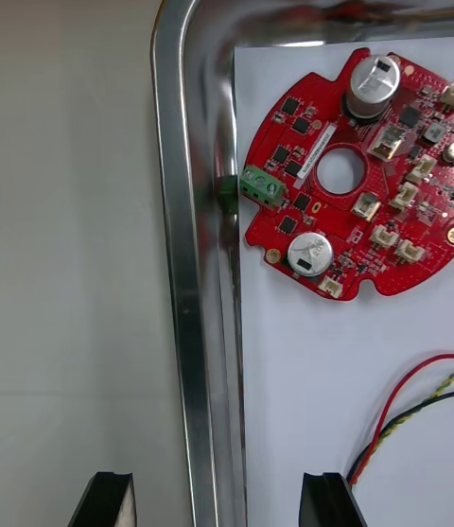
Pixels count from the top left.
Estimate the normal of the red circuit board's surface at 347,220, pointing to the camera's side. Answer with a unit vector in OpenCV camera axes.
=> (-0.19, 0.00, -0.98)
